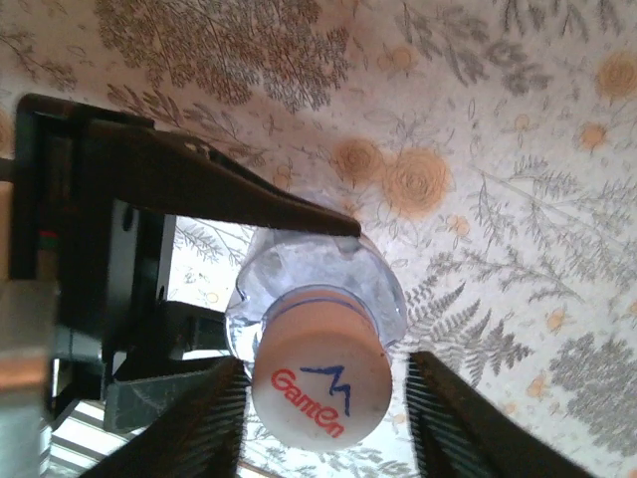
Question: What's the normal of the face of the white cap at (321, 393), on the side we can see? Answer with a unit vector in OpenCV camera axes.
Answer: (0.06, 0.21, -0.98)

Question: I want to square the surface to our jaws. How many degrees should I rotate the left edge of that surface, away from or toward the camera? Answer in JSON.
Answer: {"turn": "away", "degrees": 4}

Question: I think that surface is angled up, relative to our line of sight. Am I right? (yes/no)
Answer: No

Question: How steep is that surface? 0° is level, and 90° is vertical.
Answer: 4 degrees

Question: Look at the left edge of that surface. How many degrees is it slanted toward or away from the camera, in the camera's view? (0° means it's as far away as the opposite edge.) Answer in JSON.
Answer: {"direction": "toward", "degrees": 5}

